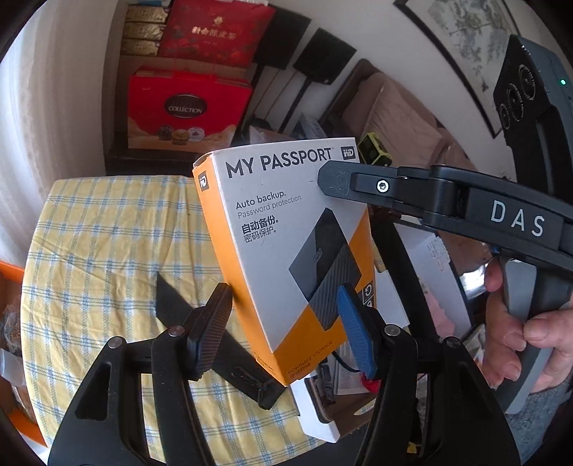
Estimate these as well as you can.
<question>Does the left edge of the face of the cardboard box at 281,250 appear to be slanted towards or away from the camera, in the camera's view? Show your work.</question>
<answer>Normal (right, down, forward): [0.55, 0.05, -0.83]
Result: Towards the camera.</answer>
